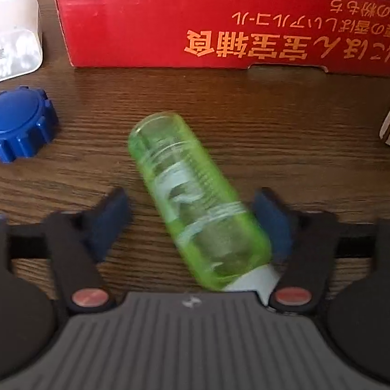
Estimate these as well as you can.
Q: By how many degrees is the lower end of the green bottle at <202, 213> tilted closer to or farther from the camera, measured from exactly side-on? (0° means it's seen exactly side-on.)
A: 27° closer.
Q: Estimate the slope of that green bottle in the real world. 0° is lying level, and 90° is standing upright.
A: 2°.
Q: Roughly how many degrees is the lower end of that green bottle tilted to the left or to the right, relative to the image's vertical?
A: 31° right.
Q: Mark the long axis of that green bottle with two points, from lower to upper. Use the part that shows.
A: <260, 306> and <147, 117>
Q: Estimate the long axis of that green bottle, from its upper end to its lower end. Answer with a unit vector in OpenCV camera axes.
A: [0.45, 0.76, -0.46]
